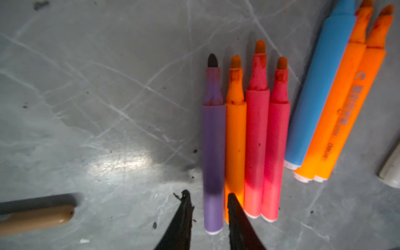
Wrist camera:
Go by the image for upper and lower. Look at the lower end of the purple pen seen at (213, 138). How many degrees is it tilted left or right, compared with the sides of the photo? 0°
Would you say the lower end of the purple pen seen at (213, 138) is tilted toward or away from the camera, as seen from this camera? away
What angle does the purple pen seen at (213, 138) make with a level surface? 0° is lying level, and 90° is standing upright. 4°
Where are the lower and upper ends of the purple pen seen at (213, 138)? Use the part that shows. (213, 234) and (213, 53)
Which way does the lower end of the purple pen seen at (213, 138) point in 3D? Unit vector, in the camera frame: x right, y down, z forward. [0.03, 0.96, 0.27]
